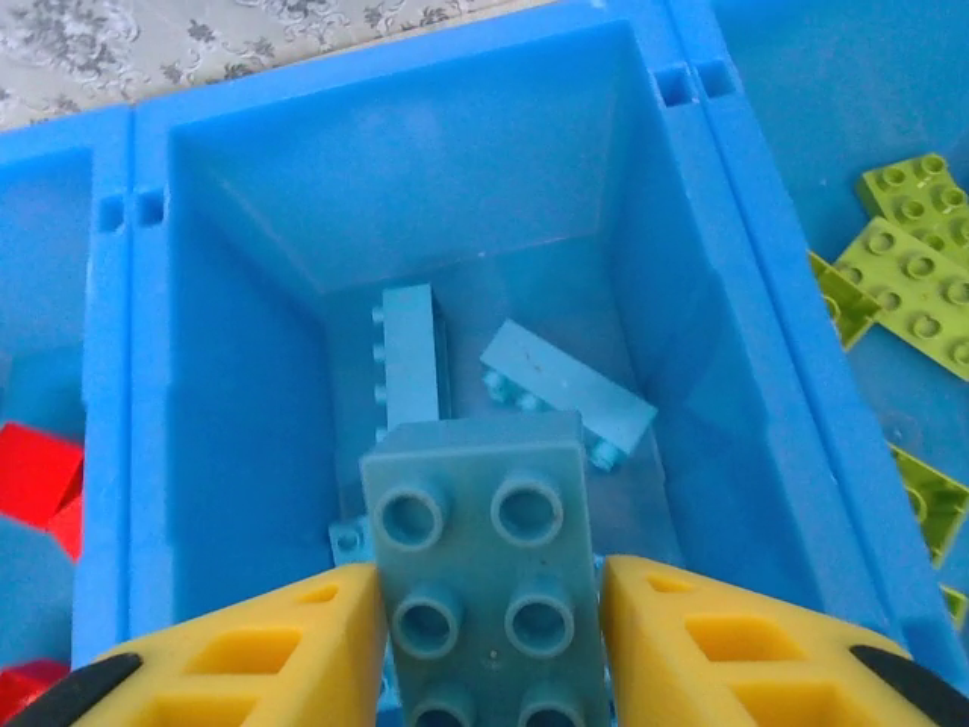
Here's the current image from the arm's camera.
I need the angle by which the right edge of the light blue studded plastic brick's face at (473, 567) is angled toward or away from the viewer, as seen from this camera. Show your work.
Normal (right, down, forward): x=-0.08, y=0.16, z=-0.98
Result: Toward by 6°.
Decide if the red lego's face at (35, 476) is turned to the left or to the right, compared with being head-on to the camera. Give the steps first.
Normal (right, down, forward): x=-0.12, y=-0.26, z=-0.96
Result: Left.
